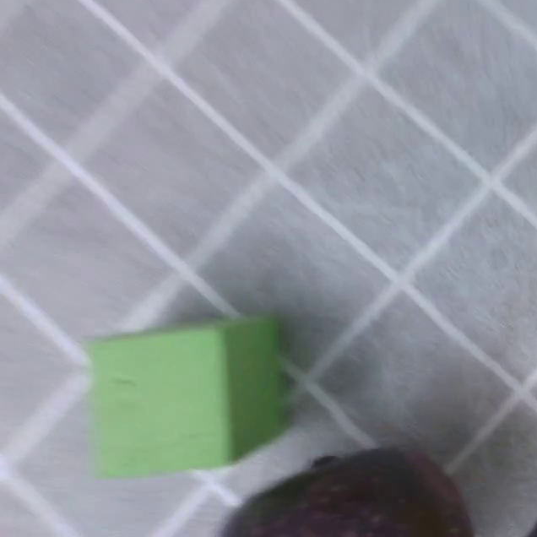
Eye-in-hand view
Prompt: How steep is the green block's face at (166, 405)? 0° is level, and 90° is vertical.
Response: 1°

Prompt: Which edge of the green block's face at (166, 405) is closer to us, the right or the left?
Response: right

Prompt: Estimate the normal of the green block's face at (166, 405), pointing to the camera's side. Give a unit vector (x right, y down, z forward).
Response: [-0.37, -0.04, -0.93]

